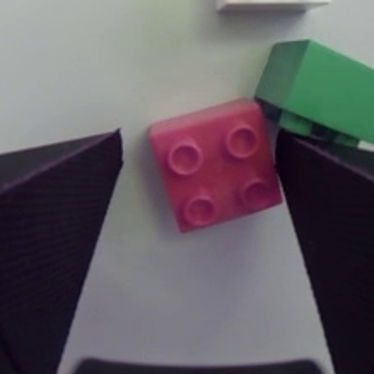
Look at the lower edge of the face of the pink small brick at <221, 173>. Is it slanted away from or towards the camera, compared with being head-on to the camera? away from the camera
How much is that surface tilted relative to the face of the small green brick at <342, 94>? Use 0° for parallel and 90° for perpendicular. 2°
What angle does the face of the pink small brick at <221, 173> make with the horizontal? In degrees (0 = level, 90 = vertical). 4°
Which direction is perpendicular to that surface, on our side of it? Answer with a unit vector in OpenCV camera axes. [0.03, 0.29, -0.96]
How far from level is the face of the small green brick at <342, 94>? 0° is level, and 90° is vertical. 2°
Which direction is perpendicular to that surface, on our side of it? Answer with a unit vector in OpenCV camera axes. [0.04, 0.32, -0.95]
